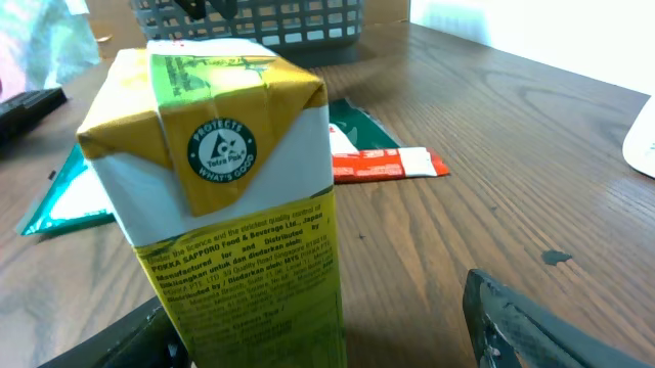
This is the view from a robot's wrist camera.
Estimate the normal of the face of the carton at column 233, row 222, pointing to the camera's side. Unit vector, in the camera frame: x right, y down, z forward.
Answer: x=0.39, y=0.46, z=-0.80
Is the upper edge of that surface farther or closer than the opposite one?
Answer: closer
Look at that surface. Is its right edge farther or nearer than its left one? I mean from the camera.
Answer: farther
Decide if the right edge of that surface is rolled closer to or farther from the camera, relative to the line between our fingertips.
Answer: farther from the camera
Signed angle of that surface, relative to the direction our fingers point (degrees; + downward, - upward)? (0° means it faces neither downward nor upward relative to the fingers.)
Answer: 5
